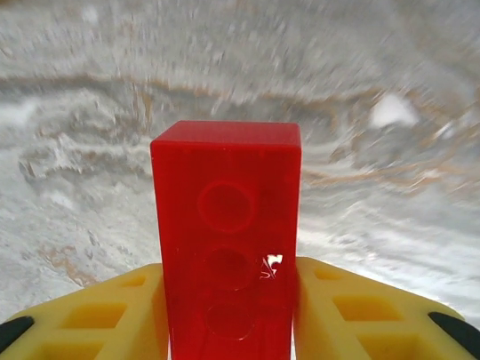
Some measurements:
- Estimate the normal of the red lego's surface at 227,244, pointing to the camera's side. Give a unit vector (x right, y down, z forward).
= (-0.11, 0.33, -0.94)
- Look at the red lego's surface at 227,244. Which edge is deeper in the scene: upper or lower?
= Lower
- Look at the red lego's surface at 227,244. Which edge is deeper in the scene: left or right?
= Left
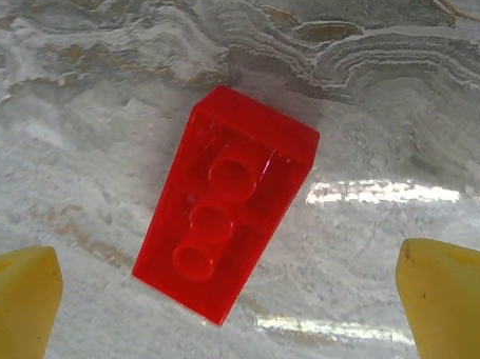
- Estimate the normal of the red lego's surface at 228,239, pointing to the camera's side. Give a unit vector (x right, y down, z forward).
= (-0.29, 0.49, -0.83)
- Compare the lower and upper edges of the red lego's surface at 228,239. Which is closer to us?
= Upper
